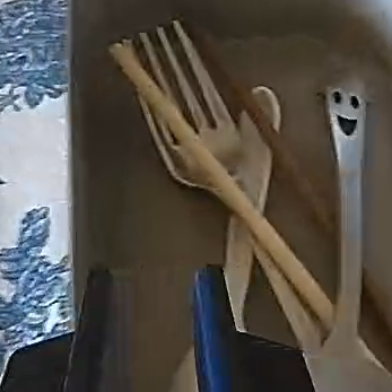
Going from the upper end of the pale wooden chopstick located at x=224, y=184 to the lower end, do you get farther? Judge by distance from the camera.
Nope
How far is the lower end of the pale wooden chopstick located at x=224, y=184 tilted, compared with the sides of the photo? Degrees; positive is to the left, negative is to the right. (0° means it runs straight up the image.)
-39
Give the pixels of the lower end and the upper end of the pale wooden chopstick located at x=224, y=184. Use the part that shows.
x=336, y=323 and x=112, y=45
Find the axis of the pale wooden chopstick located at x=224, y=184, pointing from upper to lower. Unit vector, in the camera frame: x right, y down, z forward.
x=0.58, y=0.75, z=-0.31
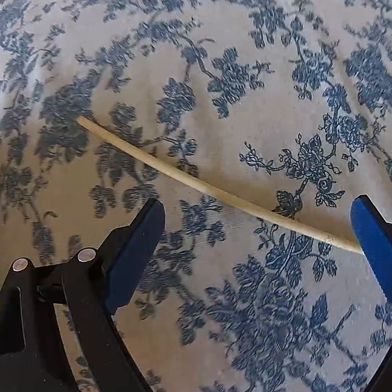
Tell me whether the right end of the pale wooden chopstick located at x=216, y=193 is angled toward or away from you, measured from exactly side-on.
Toward me
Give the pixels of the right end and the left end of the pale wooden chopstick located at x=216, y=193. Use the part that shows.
x=363, y=250 and x=77, y=118
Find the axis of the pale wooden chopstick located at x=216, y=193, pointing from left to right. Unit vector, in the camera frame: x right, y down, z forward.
x=0.89, y=0.42, z=-0.17
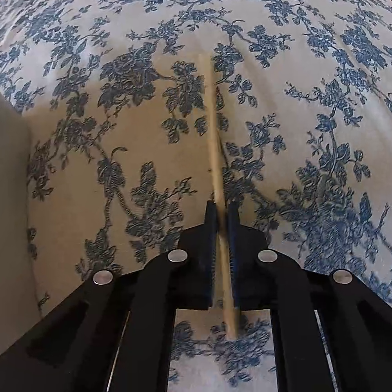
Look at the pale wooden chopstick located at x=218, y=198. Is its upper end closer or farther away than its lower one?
Farther away
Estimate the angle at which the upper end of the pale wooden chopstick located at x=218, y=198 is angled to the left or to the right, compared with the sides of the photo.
To the left by 5 deg
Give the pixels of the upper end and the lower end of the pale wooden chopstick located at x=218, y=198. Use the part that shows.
x=207, y=53 and x=231, y=340
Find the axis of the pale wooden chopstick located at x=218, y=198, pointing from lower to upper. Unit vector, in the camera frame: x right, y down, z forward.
x=-0.05, y=-0.96, z=0.27
